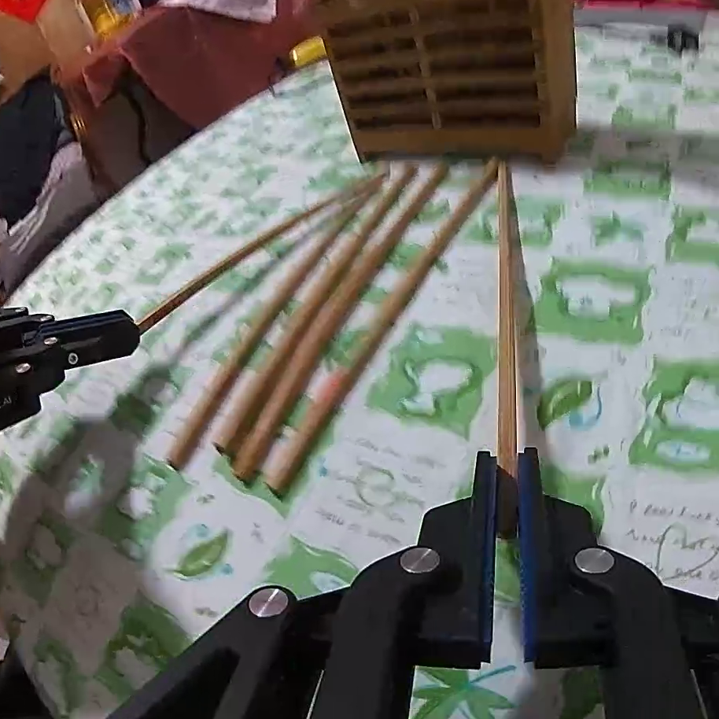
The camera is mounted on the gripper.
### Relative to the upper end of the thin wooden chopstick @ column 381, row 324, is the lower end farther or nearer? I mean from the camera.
nearer

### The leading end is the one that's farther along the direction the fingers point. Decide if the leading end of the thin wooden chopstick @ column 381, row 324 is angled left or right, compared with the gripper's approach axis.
right

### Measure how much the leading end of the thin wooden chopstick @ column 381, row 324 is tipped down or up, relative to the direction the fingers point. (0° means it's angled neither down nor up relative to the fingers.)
36 degrees up

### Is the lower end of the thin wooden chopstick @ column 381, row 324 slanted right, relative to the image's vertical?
no

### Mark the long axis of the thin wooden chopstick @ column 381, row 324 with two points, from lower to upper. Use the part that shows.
column 273, row 490 and column 500, row 164

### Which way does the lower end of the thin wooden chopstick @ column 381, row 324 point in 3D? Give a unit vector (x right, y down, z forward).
x=-0.51, y=0.74, z=-0.44

